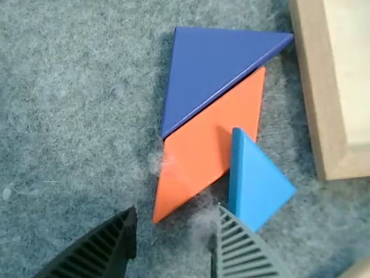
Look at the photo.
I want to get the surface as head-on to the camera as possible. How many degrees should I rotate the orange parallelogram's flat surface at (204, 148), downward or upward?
turn it 7 degrees down
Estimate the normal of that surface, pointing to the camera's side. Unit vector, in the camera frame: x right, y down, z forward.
[-0.03, -0.15, -0.99]
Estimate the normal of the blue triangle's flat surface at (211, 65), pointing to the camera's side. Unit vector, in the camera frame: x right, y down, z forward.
[-0.07, -0.19, -0.98]
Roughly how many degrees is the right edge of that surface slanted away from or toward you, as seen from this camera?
0 degrees
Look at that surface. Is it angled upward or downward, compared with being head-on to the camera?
up
